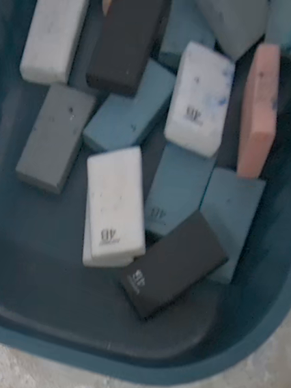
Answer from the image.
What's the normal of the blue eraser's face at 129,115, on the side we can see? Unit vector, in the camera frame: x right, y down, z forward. [-0.01, -0.41, -0.91]
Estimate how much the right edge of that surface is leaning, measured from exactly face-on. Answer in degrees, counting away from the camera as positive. -3
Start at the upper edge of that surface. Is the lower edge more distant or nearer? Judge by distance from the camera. nearer
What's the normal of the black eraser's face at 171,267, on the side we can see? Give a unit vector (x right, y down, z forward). [-0.26, -0.20, -0.94]
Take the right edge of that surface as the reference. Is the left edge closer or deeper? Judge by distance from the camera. deeper
